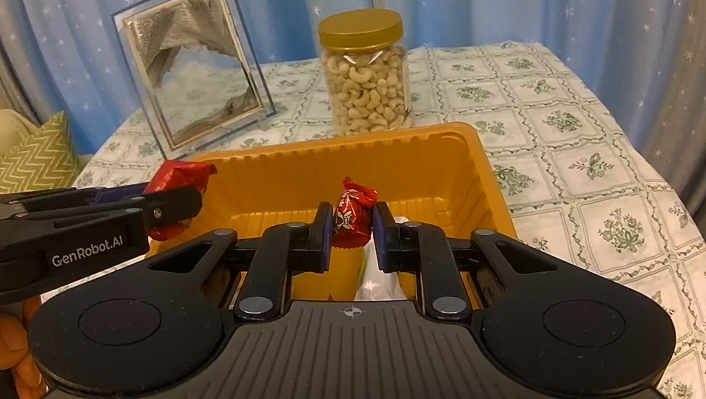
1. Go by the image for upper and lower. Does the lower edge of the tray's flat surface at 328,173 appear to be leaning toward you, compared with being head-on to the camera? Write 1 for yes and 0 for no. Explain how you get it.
Normal (right, down, forward): x=-0.05, y=0.59, z=-0.81
Result: 0
